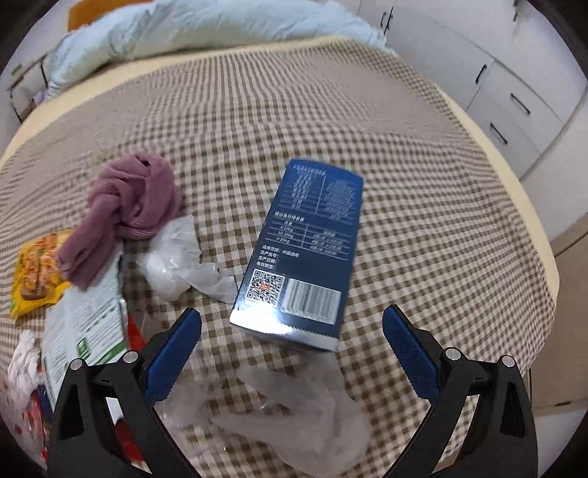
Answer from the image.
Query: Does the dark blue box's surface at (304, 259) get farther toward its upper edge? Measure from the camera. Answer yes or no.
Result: Yes.
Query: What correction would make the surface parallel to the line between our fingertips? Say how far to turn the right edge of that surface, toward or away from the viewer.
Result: Turn it 6° toward the viewer.
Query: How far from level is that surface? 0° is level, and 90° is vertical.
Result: 2°.
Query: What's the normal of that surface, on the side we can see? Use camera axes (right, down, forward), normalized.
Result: x=0.11, y=-0.48, z=-0.87
